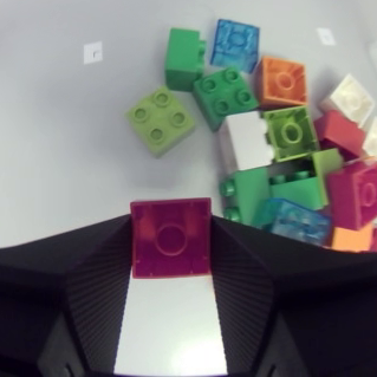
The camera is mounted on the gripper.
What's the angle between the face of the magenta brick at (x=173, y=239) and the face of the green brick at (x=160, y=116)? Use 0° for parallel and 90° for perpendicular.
12°
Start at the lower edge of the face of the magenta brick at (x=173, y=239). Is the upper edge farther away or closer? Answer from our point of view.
Closer
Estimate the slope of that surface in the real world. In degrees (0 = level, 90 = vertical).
10°
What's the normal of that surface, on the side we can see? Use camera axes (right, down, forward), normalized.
x=0.03, y=0.10, z=-0.99
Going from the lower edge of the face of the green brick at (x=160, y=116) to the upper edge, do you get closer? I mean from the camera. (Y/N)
N
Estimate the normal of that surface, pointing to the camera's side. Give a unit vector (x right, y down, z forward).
x=0.04, y=-0.10, z=-0.99
